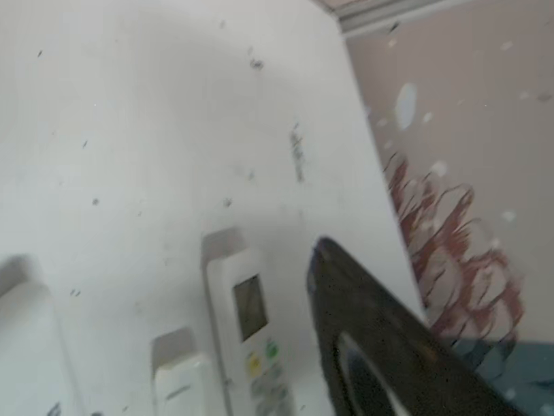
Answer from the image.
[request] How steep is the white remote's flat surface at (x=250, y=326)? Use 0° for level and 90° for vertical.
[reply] 1°.
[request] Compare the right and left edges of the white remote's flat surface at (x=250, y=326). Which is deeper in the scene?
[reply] The right edge.
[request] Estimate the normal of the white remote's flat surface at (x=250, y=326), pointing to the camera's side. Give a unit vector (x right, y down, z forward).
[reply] (0.89, -0.16, -0.43)
